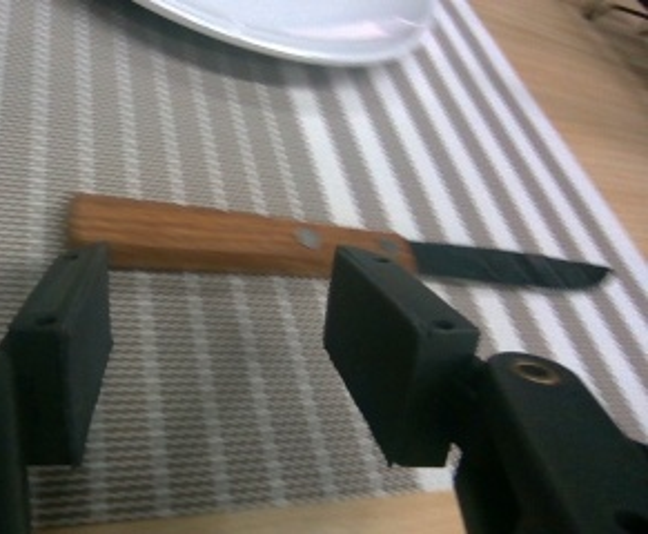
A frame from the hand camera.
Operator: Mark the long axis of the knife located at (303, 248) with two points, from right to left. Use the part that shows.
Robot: (608, 273) and (67, 228)
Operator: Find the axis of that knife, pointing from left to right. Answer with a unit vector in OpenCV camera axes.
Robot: [0.79, 0.06, 0.62]
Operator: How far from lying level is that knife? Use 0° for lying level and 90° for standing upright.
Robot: 2 degrees
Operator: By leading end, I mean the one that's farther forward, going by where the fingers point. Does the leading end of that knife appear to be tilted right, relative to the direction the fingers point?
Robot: yes
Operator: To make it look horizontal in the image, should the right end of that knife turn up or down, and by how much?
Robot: turn it up by 5 degrees
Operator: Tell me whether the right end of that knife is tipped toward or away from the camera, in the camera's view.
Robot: away
